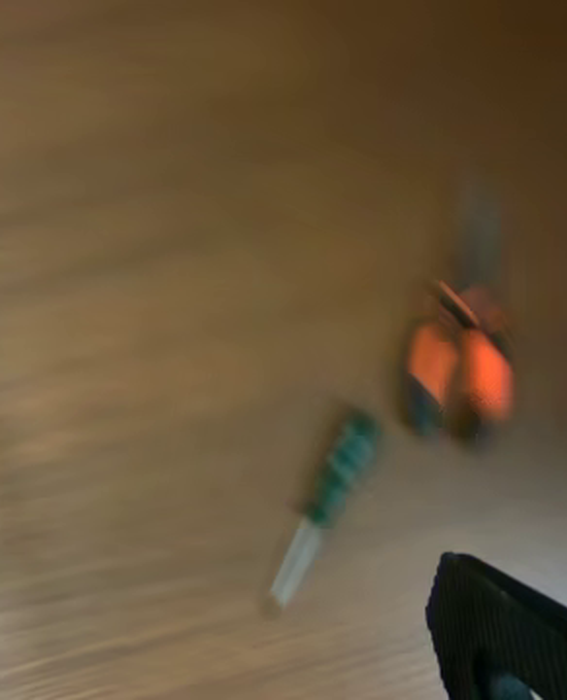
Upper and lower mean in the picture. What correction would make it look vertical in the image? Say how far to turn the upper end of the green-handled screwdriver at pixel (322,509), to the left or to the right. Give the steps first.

Ends: upper (368,415); lower (276,604)
Result: Turn it to the left by 26°.

